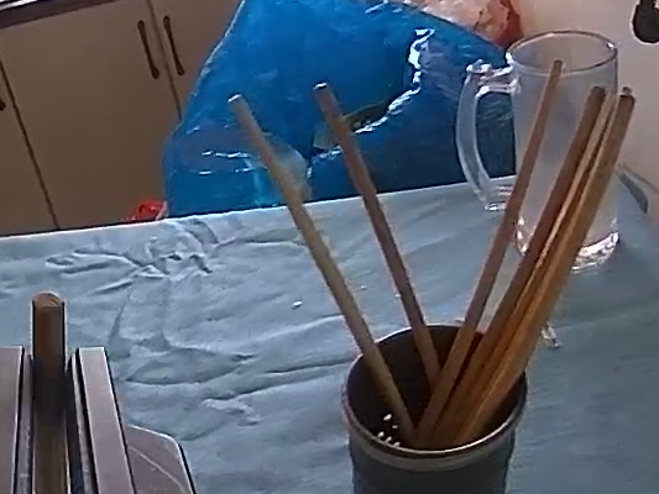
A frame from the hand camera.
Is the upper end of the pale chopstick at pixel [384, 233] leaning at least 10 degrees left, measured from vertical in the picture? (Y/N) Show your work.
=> Ends: upper [320, 83]; lower [438, 386]
Result: Y
